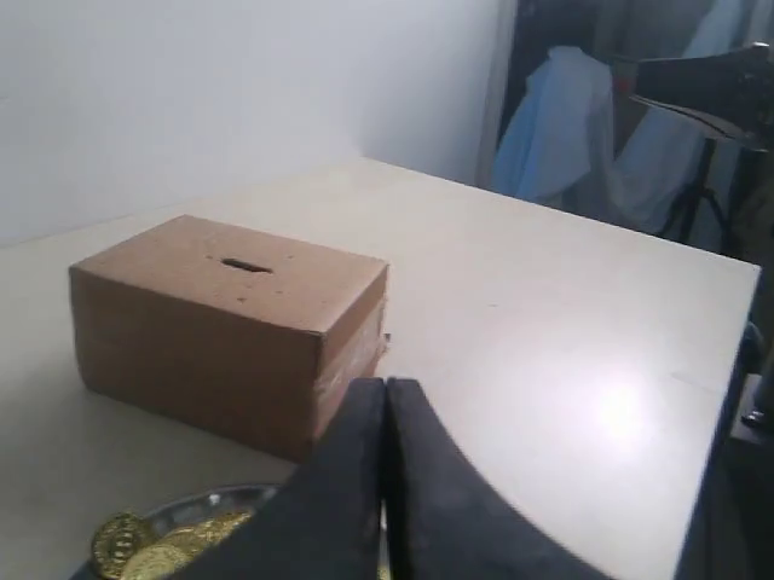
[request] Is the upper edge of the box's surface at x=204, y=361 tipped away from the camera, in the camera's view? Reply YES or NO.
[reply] NO
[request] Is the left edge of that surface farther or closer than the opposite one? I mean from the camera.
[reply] farther
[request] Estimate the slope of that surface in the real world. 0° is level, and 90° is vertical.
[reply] 90 degrees
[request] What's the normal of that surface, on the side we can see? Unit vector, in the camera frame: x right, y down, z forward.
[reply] x=-0.33, y=0.40, z=-0.85
